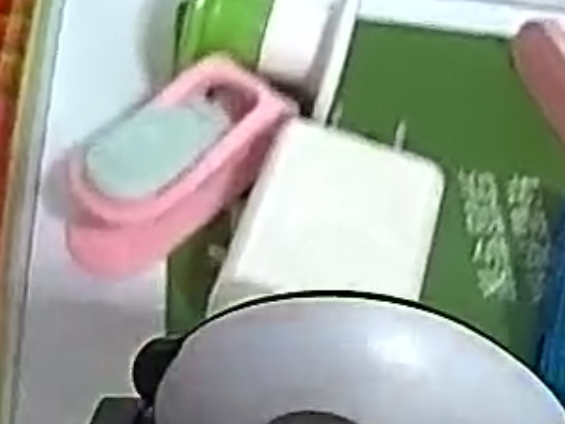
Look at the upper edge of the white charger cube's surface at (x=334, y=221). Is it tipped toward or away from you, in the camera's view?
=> away
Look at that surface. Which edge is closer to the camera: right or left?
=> left
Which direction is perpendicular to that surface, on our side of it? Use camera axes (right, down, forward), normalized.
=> x=0.21, y=-0.62, z=-0.75
